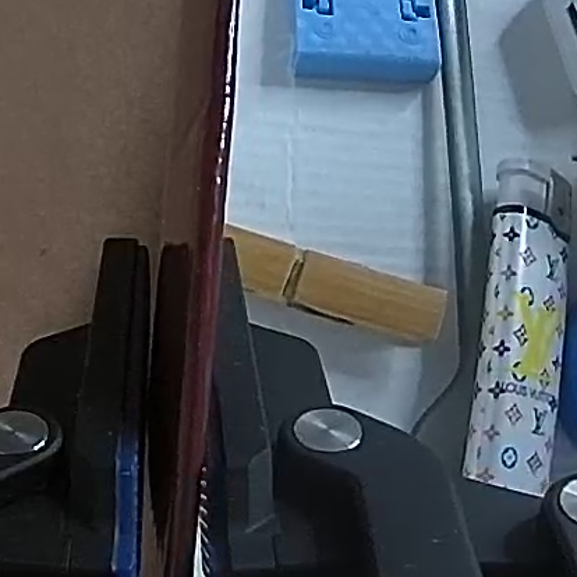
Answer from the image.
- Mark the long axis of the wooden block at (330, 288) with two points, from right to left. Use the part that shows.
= (441, 325) and (218, 248)
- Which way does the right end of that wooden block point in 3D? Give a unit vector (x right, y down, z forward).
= [0.93, 0.34, 0.17]
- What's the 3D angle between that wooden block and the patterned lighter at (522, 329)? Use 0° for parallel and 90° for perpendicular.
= 82°
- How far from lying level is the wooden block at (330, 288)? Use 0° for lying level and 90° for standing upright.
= 4°
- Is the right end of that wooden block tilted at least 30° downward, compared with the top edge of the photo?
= no
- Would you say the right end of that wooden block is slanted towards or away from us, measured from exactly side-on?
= away
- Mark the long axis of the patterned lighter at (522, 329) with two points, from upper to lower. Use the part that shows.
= (529, 163) and (505, 493)
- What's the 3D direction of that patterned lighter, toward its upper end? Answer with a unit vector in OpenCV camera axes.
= [0.15, -0.95, 0.29]
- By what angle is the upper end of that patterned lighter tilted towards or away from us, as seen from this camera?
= away by 16°
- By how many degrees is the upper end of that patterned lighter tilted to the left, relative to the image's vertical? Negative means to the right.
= -4
